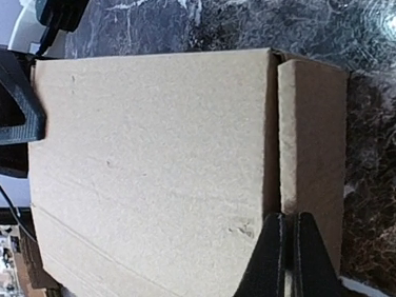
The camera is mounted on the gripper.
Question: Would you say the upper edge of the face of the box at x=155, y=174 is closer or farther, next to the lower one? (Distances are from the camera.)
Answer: closer

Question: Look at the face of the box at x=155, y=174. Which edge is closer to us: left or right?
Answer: the right edge

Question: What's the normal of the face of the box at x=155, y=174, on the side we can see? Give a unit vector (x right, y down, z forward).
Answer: x=-0.69, y=0.12, z=-0.71

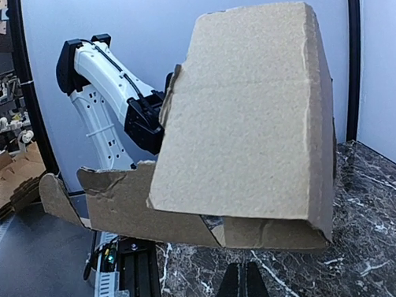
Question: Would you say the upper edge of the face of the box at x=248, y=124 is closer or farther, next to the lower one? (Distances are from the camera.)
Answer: farther

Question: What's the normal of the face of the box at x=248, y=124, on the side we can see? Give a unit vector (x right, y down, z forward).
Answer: x=-0.41, y=-0.42, z=-0.81

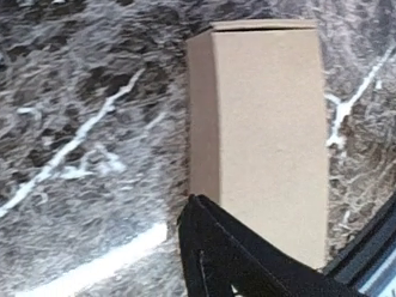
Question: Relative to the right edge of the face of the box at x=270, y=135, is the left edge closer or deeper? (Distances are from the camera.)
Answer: closer

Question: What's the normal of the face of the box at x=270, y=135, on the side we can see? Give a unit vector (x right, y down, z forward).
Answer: x=0.41, y=0.06, z=-0.91

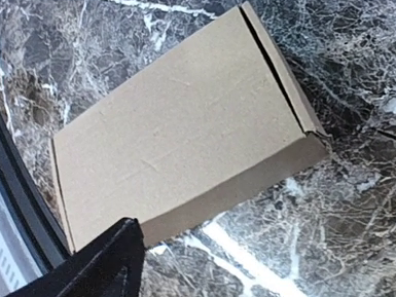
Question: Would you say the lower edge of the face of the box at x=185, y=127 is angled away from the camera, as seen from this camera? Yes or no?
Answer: no

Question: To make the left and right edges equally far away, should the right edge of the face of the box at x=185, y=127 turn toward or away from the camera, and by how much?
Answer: turn it 33° away from the camera

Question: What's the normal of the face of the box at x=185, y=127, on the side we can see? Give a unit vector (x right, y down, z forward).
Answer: x=-0.51, y=-0.14, z=-0.85

